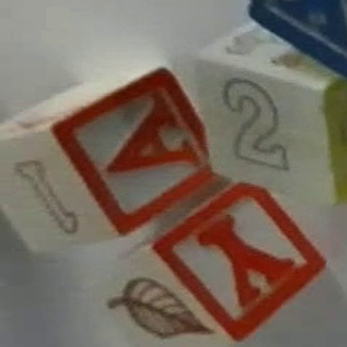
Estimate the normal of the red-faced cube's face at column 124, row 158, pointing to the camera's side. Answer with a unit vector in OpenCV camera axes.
(0.59, -0.09, -0.81)
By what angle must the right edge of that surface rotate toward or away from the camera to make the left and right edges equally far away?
Turn it toward the camera by 34°
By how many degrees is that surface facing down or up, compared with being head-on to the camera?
Up by 7°
